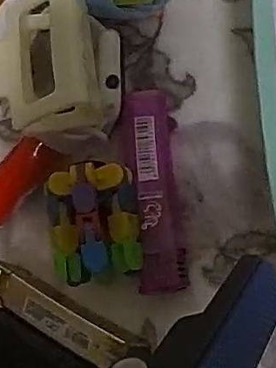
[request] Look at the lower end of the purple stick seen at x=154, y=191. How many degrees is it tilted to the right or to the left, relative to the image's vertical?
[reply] right by 8°
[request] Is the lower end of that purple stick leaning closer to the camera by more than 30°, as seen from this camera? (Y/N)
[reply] N
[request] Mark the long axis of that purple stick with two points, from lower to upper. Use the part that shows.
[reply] x=173, y=292 and x=143, y=89
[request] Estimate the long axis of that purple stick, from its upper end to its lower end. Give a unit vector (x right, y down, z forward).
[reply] (0.12, 0.94, -0.31)
